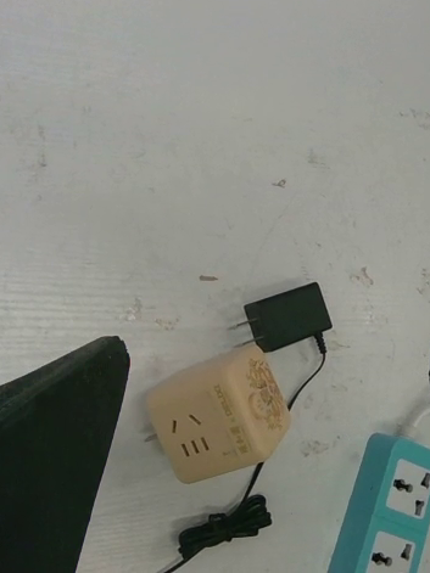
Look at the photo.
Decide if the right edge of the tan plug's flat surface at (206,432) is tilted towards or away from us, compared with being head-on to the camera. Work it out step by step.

Normal (right, down, forward): x=-0.38, y=0.15, z=-0.91
Result: towards

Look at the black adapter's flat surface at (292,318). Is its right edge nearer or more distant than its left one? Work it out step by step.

Normal (right, down, forward): x=0.30, y=-0.13, z=-0.95
Result: more distant

